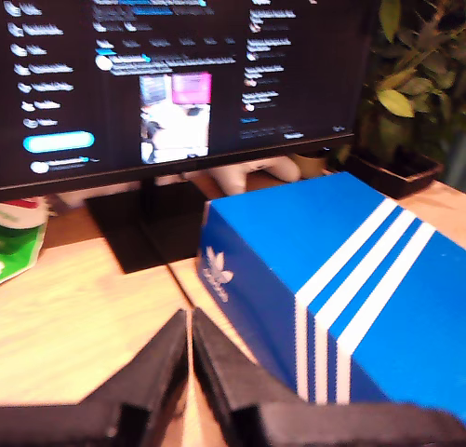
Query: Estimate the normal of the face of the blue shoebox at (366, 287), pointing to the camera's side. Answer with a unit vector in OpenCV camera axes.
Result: (0.12, -0.82, -0.55)
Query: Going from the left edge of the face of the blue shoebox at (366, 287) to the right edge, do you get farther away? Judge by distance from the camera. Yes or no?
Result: yes
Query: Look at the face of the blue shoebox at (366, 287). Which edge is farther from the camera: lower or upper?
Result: upper
